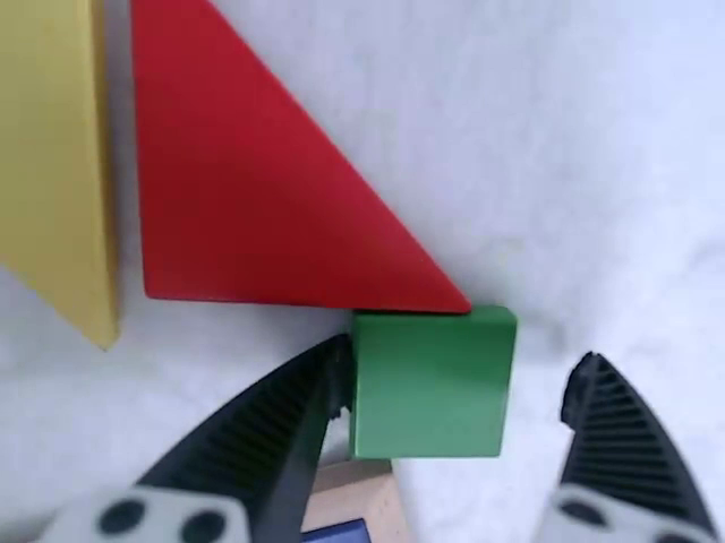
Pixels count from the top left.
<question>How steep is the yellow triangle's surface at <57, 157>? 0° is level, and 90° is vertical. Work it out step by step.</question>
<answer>Normal (right, down, forward): (0.10, 0.26, -0.96)
Up: (0.08, 0.31, -0.95)
Result: 3°</answer>
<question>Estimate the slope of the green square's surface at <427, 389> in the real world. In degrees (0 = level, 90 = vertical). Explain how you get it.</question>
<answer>Normal (right, down, forward): (0.05, 0.27, -0.96)
Up: (0.08, 0.31, -0.95)
Result: 3°</answer>
